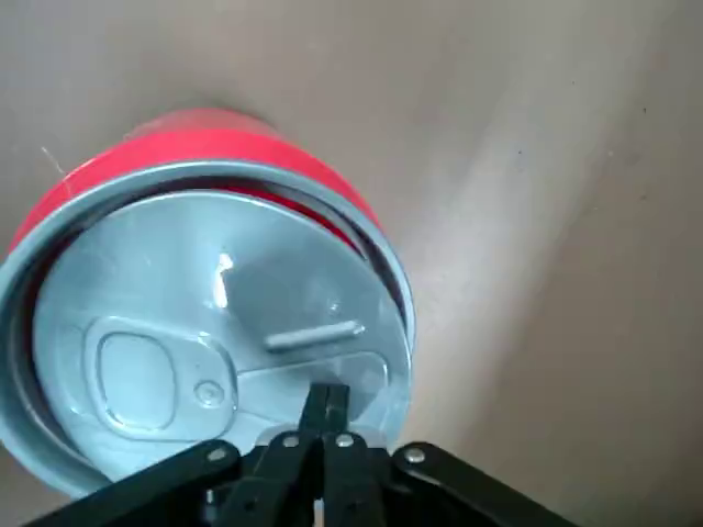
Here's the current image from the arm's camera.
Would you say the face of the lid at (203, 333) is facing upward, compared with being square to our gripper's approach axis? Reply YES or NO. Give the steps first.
Normal (right, down, forward): (0.11, 0.29, -0.95)
Fingers: (0.02, -0.11, 0.99)
Result: NO
